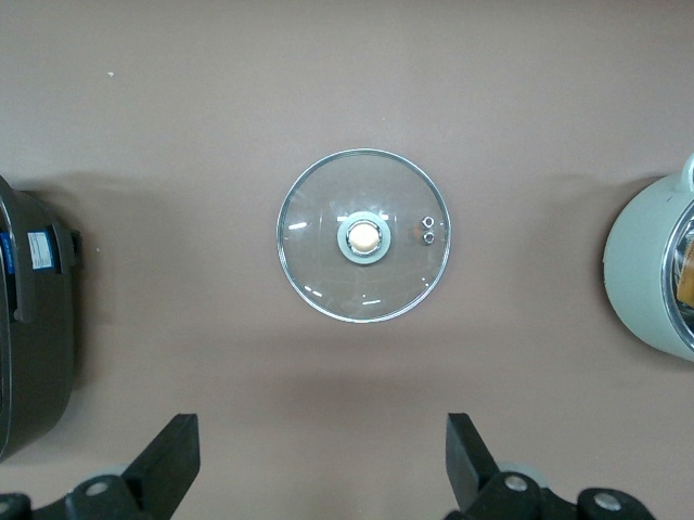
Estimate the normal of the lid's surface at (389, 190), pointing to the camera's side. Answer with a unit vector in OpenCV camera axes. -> x=-0.04, y=0.07, z=-1.00
